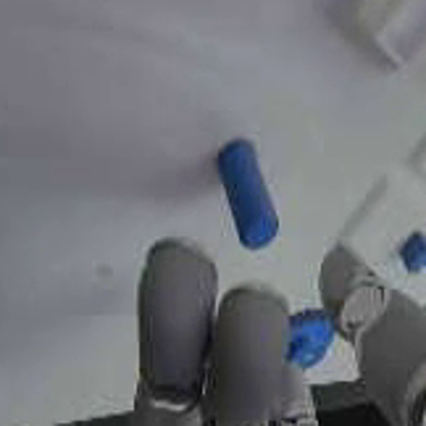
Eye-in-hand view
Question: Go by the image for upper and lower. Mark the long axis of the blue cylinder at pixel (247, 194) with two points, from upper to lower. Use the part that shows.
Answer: (230, 142) and (264, 245)

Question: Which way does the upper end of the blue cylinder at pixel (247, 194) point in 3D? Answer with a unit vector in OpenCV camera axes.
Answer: (-0.24, -0.69, 0.68)

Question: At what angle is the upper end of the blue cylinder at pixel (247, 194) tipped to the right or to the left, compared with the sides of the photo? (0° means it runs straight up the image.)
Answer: left by 18°

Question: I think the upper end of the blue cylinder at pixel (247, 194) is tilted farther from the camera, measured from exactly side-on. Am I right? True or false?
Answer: true

